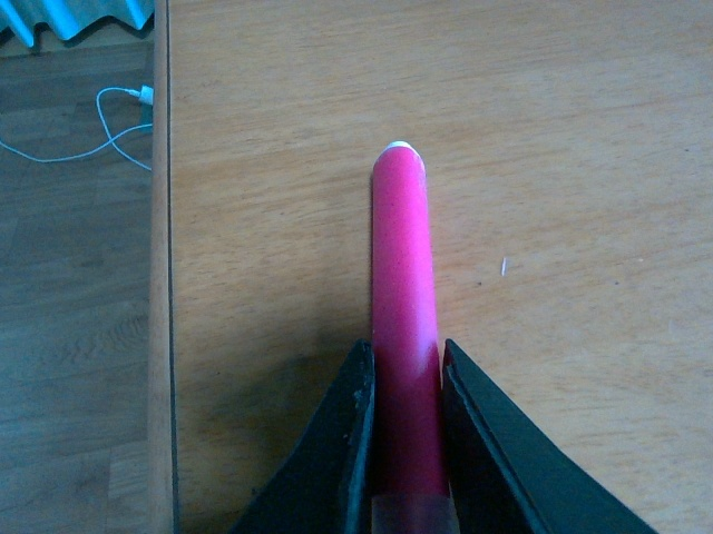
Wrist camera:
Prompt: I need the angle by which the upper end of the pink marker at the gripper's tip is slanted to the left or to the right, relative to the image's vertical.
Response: To the left by 2 degrees

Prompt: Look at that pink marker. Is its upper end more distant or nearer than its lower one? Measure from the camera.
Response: More distant

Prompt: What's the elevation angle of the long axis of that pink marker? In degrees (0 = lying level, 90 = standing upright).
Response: 4 degrees

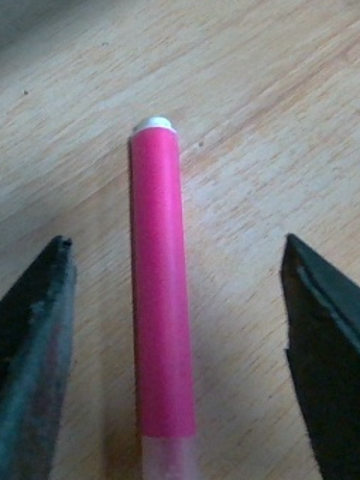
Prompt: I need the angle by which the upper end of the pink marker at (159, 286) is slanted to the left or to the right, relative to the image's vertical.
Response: To the left by 2 degrees

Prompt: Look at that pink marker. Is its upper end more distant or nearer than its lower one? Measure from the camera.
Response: More distant

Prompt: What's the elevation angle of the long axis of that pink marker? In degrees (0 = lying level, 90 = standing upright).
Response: 1 degree

